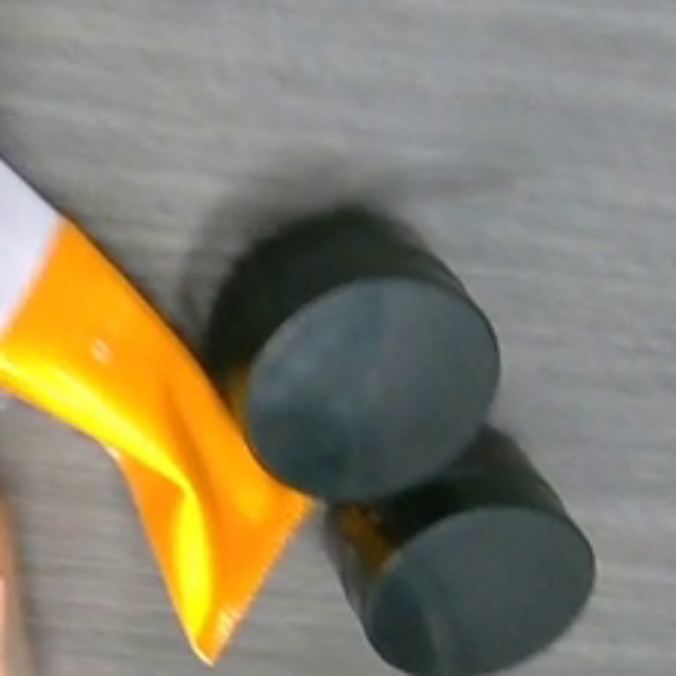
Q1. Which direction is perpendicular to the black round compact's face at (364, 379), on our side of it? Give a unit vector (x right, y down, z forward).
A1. (0.27, 0.40, -0.88)

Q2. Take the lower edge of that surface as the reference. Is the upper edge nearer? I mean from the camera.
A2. Yes

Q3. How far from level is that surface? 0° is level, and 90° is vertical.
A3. 2 deg

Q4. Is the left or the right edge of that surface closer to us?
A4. The left edge

